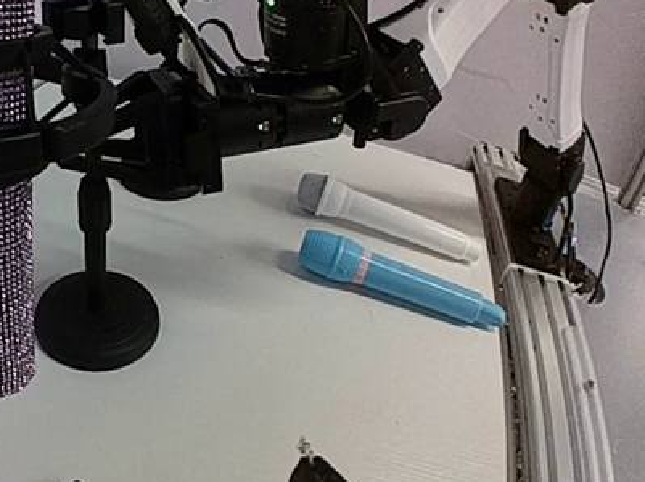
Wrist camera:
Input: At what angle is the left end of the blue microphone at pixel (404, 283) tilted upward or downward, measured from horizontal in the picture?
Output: 21 degrees upward
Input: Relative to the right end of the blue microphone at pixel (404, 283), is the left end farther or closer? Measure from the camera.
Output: closer
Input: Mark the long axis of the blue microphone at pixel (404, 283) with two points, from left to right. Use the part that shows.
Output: (302, 244) and (505, 322)
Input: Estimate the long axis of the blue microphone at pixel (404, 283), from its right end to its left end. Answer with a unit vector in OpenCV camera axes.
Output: [-0.93, -0.35, -0.08]
